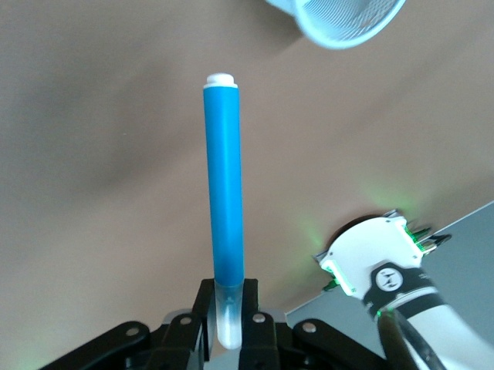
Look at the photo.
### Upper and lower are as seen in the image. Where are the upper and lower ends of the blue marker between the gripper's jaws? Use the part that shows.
<220, 73> and <232, 348>

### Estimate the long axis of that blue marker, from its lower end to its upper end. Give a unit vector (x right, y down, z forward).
x=-0.02, y=-0.97, z=-0.26

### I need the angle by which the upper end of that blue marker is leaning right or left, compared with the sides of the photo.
left by 3°

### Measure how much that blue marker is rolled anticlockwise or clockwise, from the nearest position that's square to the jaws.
anticlockwise by 1°

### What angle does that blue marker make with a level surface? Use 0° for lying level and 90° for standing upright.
27°

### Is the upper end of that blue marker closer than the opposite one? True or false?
true

